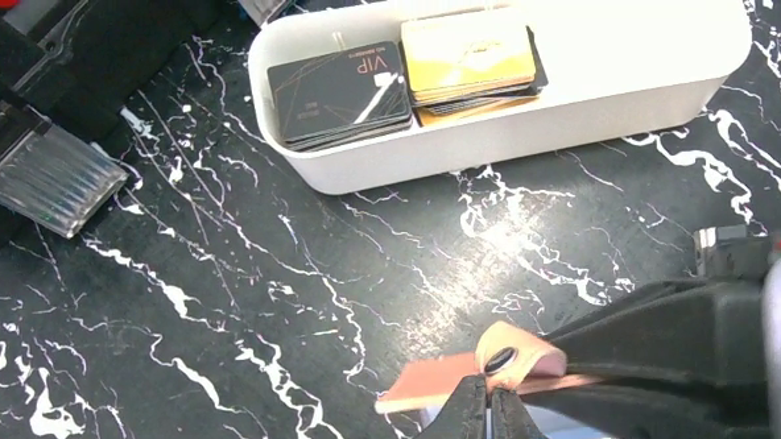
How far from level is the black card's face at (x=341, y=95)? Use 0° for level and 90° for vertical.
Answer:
1 deg
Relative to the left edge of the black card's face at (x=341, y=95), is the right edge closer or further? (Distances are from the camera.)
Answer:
closer
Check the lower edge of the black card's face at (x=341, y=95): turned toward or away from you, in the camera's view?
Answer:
toward
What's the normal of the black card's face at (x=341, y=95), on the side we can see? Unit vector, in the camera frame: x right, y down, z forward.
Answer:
x=-0.14, y=-0.30, z=-0.95
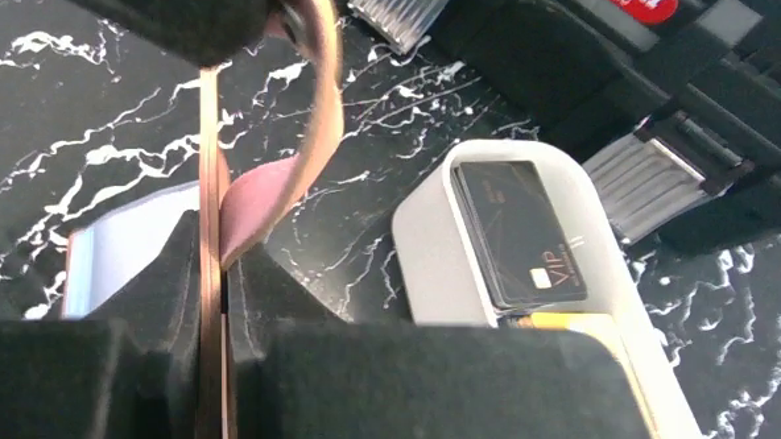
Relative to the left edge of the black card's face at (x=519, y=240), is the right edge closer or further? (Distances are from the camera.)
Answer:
further
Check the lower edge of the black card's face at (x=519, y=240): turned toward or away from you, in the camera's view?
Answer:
toward
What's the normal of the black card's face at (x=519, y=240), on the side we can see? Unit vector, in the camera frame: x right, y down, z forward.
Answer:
x=0.41, y=-0.38, z=-0.83
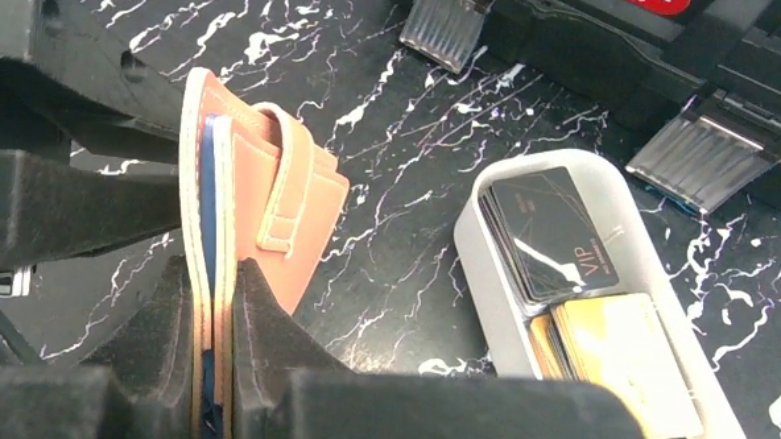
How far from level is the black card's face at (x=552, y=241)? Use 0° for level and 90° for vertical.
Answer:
1 deg
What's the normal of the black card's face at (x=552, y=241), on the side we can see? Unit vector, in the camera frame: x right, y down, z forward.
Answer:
x=0.11, y=-0.36, z=-0.93
